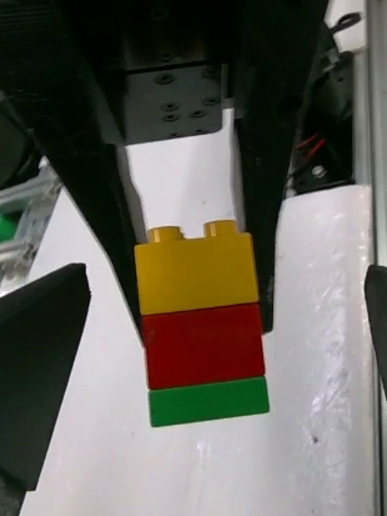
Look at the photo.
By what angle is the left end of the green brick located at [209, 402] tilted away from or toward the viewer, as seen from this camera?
3° away from the viewer

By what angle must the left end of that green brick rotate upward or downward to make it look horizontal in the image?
Turn it 8° upward

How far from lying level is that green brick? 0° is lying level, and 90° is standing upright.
28°

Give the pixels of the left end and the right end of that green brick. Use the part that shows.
[149, 411] and [267, 394]

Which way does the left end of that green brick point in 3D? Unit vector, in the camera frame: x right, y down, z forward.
(-0.99, 0.13, 0.05)

